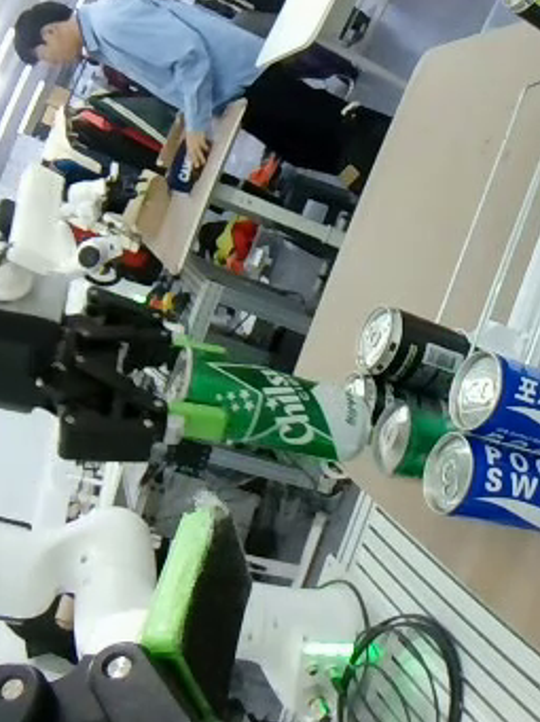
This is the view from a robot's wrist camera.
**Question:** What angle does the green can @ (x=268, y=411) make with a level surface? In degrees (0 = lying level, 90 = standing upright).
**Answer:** 80°

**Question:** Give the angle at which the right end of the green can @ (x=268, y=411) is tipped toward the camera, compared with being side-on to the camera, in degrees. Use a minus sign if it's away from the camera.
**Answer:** -30

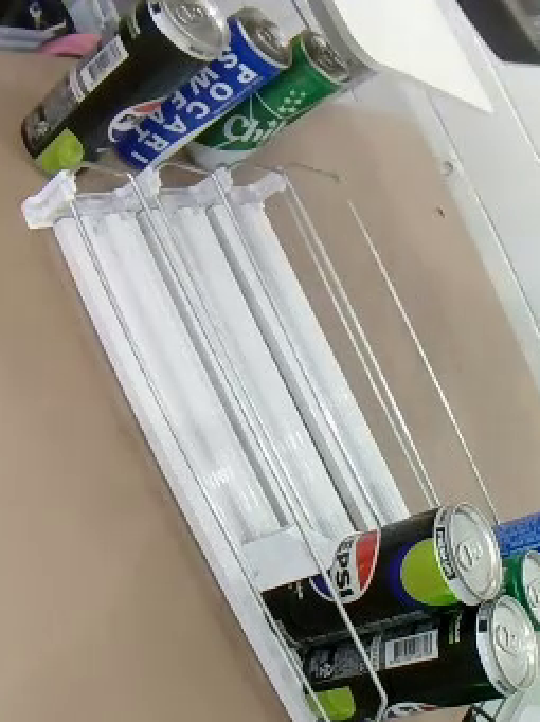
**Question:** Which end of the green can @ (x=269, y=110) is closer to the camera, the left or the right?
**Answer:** The right end

